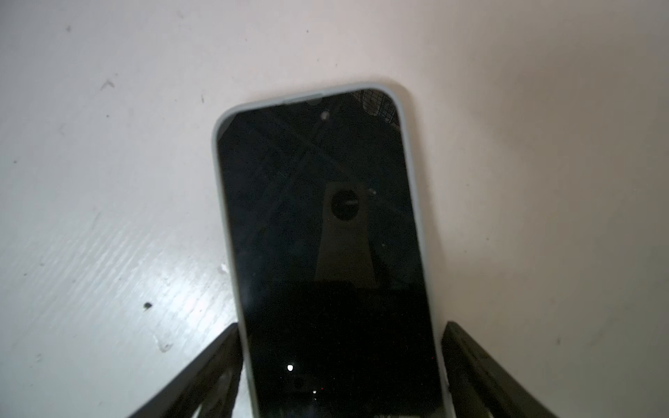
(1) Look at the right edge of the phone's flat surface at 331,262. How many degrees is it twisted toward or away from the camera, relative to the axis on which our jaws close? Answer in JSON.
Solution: {"direction": "toward", "degrees": 1}
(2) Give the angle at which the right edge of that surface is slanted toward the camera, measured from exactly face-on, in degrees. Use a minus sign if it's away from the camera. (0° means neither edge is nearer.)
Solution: 3
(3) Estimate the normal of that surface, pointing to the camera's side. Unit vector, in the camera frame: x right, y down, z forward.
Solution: [-0.04, 0.00, -1.00]
